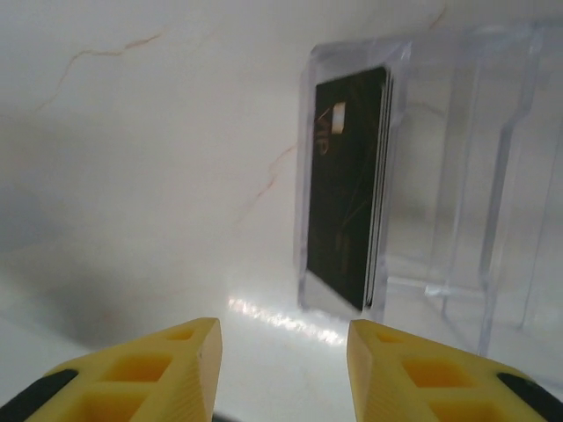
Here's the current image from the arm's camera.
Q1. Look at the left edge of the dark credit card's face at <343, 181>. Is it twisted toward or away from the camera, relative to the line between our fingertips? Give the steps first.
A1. Normal (right, down, forward): x=-0.94, y=0.03, z=-0.34
Line between the fingertips: x=1.00, y=0.01, z=0.00
Result: Away

